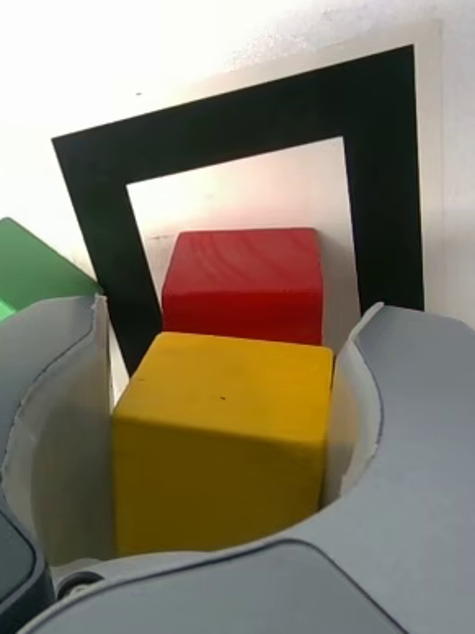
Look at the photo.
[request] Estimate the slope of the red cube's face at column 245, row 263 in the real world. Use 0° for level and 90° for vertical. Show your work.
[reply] Normal (right, down, forward): x=-0.04, y=-0.87, z=-0.49
Up: x=-0.03, y=0.50, z=-0.87
Result: 89°
